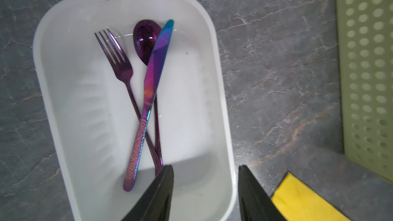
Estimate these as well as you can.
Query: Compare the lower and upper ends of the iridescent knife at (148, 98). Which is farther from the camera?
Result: lower
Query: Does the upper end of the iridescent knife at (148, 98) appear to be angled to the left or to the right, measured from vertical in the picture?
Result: right
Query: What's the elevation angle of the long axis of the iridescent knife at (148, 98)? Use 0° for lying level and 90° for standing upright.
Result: 7°
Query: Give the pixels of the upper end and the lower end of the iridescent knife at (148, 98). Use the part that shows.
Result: (167, 17) and (127, 191)
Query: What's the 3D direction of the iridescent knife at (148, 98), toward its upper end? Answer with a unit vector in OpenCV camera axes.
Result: x=0.27, y=-0.92, z=-0.27
